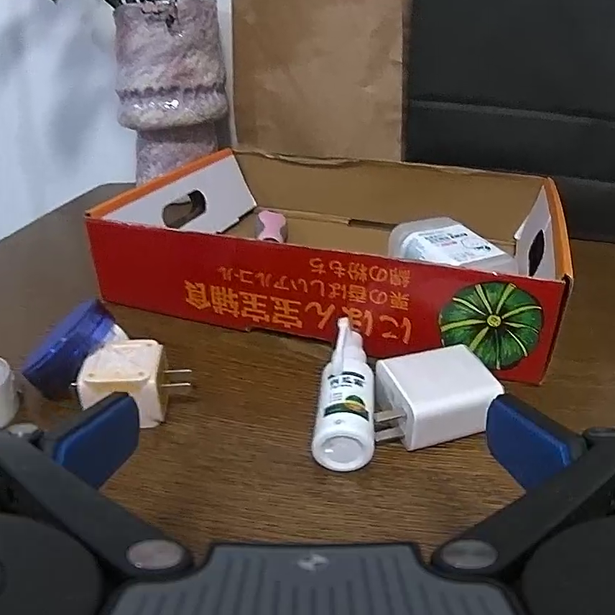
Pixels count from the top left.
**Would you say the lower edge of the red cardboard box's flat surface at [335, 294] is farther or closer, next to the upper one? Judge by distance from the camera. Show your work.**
Normal (right, down, forward): (-0.36, 0.50, -0.79)
Result: Farther

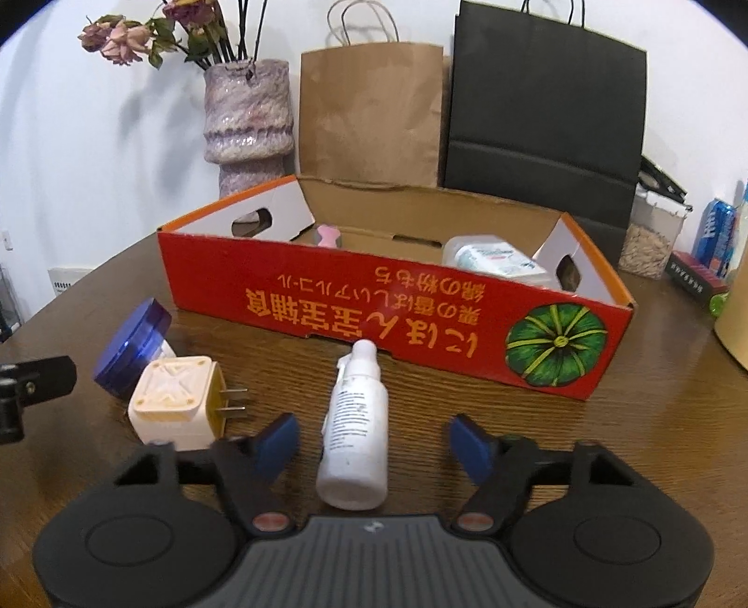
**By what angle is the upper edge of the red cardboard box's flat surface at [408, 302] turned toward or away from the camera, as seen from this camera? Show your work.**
Normal (right, down, forward): (-0.30, 0.50, -0.81)
Result: Toward the camera by 31 deg

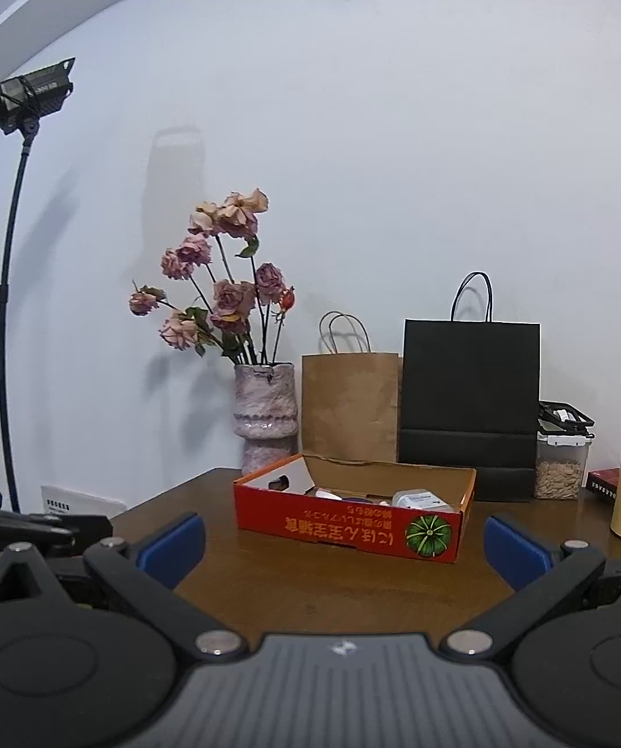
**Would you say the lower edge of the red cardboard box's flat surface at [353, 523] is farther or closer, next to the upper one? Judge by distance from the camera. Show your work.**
Normal (right, down, forward): (-0.43, 0.08, -0.90)
Result: Farther

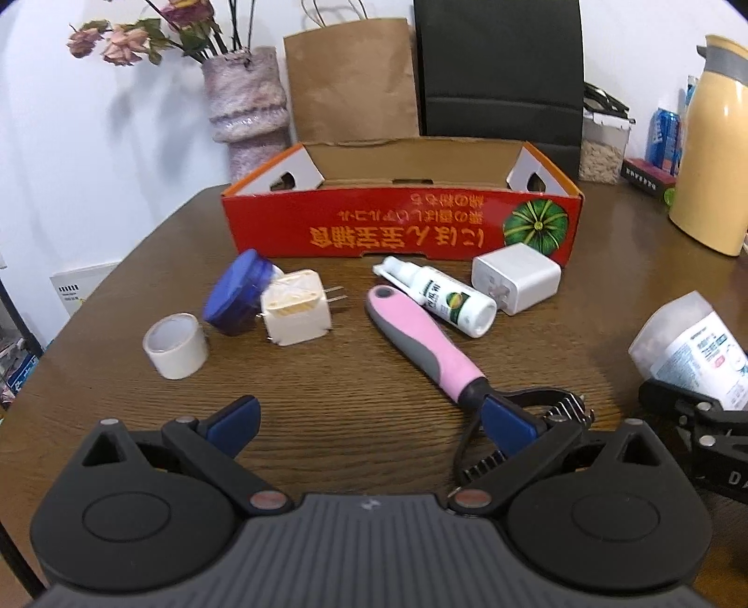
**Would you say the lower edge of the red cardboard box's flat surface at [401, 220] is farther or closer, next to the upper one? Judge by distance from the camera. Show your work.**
Normal (right, down, forward): (-0.17, 0.65, -0.74)
Result: Farther

